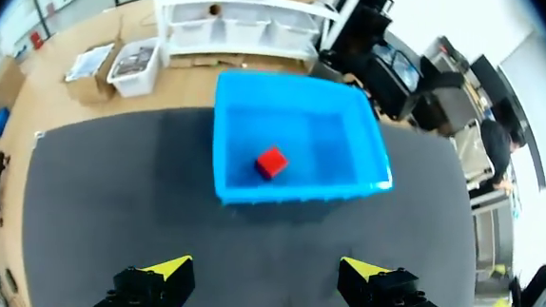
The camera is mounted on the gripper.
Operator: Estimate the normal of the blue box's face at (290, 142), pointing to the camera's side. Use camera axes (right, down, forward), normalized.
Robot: x=0.24, y=-0.40, z=-0.88
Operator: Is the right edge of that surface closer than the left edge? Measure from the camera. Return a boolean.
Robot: false
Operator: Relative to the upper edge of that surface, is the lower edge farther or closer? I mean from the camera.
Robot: closer
